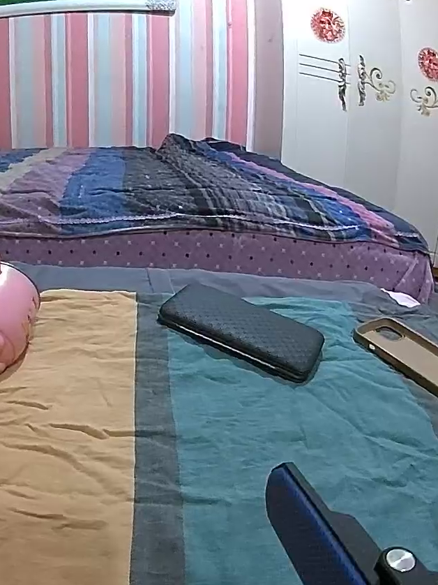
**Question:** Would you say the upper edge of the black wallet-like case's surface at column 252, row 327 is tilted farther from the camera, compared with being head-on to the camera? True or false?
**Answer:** true

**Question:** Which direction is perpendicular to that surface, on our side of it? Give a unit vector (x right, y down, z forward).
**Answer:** x=0.17, y=-0.85, z=-0.49

